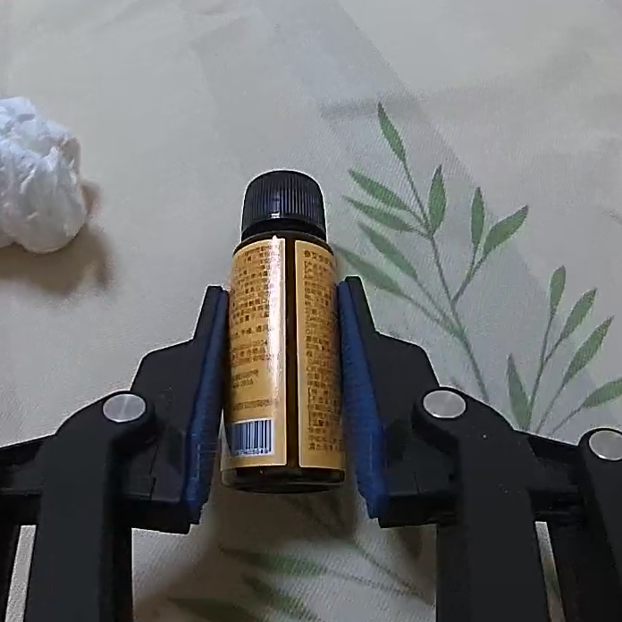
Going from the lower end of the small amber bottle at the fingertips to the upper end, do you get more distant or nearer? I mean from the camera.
More distant
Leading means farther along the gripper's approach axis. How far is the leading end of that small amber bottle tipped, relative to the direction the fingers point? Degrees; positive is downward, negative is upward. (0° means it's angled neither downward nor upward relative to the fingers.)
-32
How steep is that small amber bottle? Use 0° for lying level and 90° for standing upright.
3 deg
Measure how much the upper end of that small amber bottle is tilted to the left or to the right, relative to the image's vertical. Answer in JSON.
{"direction": "none", "degrees": 0}
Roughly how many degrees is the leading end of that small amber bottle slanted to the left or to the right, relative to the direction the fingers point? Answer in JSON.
{"direction": "right", "degrees": 1}
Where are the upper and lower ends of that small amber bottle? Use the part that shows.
(283, 171) and (281, 492)
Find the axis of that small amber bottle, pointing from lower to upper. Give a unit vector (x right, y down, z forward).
(-0.02, -0.88, 0.47)
